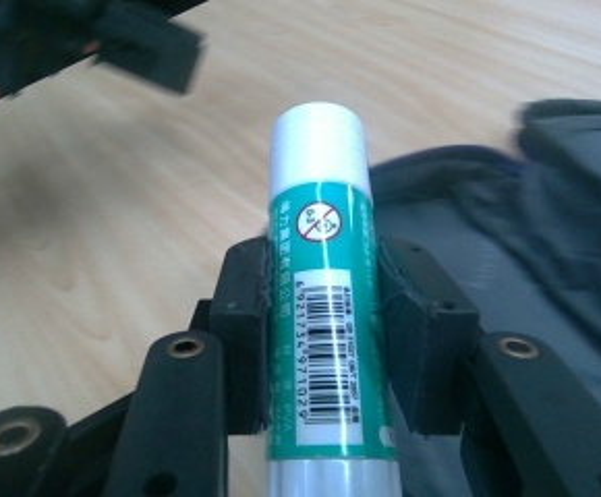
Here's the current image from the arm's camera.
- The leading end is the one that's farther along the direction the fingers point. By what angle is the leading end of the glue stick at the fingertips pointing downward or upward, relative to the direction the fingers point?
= Up by 43 degrees.
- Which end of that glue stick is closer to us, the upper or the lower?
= Lower.
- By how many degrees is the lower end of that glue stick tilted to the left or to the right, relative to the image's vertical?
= Right by 3 degrees.
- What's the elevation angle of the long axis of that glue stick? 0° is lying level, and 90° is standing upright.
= 9 degrees.
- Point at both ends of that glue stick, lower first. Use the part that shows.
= (335, 496) and (316, 103)
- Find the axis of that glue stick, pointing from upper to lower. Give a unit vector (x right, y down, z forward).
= (0.02, 0.87, -0.49)
